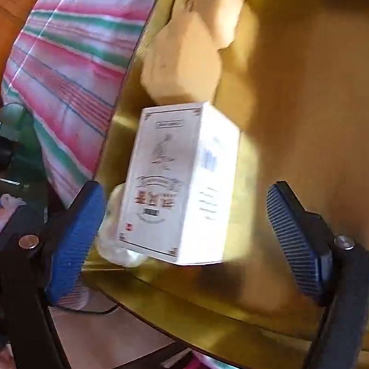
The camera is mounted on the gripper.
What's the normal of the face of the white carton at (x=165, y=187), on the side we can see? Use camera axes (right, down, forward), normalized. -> x=-0.54, y=-0.18, z=-0.82
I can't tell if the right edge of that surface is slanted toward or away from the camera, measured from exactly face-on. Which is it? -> Toward
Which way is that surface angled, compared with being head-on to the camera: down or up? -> Up
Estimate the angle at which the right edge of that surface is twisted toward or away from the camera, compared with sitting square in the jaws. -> 33° toward
